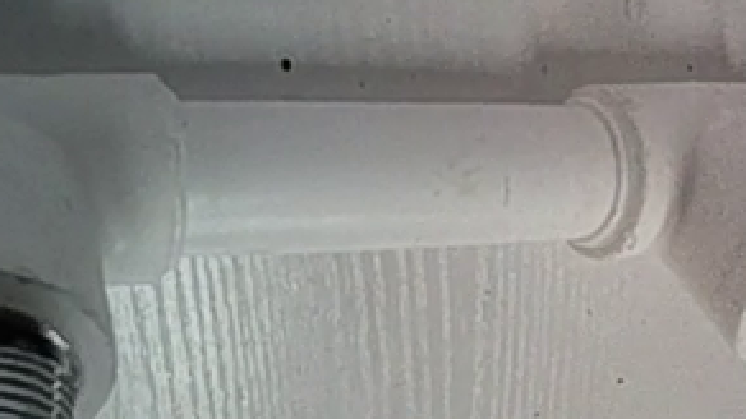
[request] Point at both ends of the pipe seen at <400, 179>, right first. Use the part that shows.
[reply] <616, 169> and <185, 186>
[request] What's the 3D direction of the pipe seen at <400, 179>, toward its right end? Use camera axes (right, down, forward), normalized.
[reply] x=0.87, y=-0.03, z=0.49
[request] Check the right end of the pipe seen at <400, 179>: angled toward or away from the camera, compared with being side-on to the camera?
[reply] away
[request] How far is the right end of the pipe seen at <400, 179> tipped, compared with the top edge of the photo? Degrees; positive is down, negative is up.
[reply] -2
